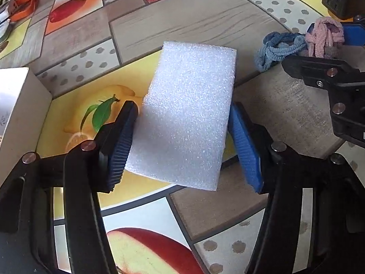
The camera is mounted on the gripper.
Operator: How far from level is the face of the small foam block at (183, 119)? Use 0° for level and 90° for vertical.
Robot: 7 degrees
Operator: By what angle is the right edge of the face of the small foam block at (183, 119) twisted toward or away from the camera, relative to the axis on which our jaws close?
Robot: toward the camera by 7 degrees
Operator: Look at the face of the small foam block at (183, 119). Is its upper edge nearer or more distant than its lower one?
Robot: more distant
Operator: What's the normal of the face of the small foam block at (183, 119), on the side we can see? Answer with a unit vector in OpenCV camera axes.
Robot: [-0.10, -0.27, -0.96]
